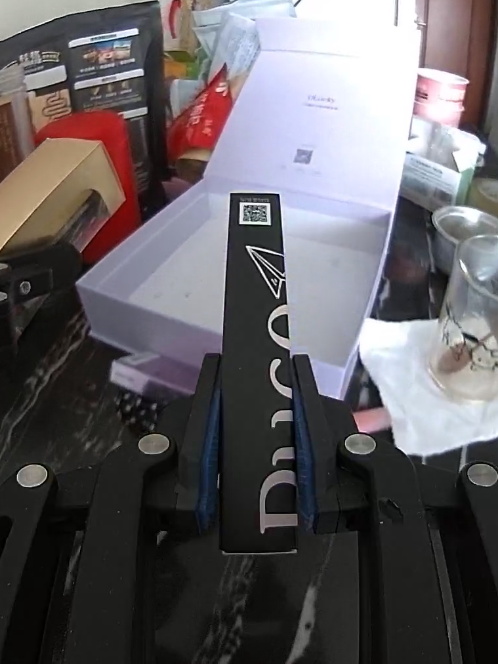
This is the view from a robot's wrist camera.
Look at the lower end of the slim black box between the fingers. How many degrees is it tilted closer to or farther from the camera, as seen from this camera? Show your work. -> Ends: lower (258, 553); upper (253, 193)
Axis, upper to lower (right, down, forward): [0.00, 0.87, -0.50]
Result: Closer to the camera by 30 deg.
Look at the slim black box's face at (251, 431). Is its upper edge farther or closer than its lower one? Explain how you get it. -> Normal (right, down, forward): [0.01, -0.51, -0.86]
Result: Farther.
